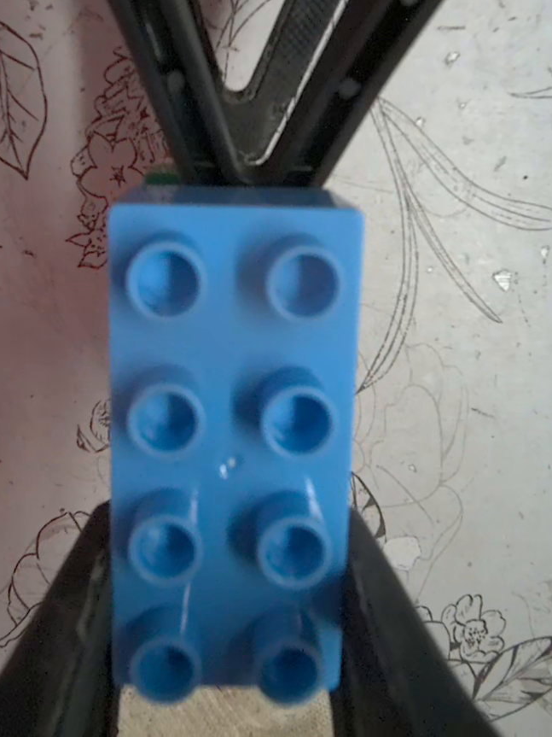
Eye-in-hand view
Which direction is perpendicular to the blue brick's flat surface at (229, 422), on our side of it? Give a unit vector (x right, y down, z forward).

(0.09, 0.34, -0.94)

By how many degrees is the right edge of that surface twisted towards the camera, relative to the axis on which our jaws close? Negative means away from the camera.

-1

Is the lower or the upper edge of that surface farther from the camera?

Lower

